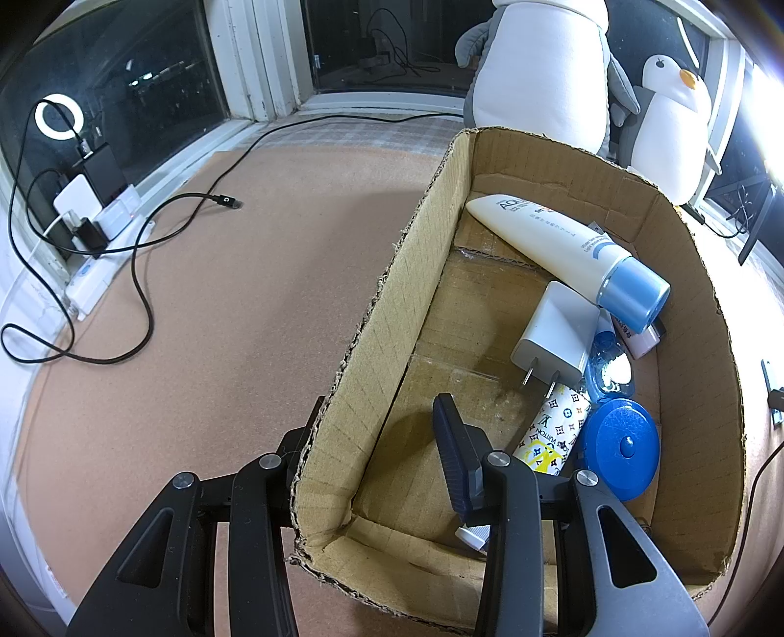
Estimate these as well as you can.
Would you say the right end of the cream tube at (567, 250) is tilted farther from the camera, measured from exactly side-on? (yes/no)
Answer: no
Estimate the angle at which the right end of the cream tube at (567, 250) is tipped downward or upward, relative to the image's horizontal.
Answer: 32° downward
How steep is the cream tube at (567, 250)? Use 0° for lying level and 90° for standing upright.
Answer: 13°
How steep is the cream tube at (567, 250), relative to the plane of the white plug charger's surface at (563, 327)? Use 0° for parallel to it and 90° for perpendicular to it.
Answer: 12°
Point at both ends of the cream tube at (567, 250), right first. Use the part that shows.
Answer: (657, 316) and (468, 197)
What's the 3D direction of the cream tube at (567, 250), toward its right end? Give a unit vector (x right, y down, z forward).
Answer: [0.45, 0.57, -0.68]
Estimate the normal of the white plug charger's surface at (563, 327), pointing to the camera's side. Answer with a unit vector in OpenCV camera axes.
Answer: [-0.03, -0.58, -0.81]
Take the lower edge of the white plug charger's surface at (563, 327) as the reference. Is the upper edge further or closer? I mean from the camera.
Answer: further
